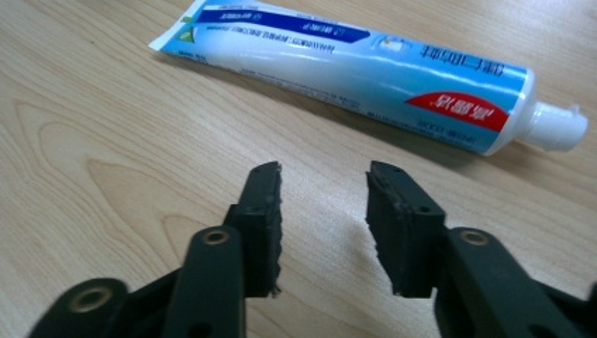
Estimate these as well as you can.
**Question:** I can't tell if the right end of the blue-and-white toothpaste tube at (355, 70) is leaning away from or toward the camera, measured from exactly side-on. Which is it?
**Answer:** toward

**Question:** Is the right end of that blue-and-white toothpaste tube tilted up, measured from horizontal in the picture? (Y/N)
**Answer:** N

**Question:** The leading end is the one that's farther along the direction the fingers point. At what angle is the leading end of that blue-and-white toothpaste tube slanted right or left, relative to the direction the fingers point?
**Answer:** left by 62 deg

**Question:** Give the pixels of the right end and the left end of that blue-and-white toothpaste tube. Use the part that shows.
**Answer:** (582, 137) and (153, 12)

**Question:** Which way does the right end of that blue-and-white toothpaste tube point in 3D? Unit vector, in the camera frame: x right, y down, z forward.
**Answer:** [0.86, 0.38, -0.34]

